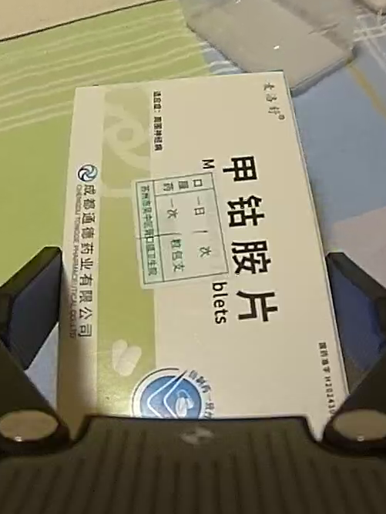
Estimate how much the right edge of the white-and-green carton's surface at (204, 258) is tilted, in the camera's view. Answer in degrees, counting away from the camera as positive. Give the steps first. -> Normal (right, down, forward): x=-0.05, y=-0.42, z=-0.91
Result: -2
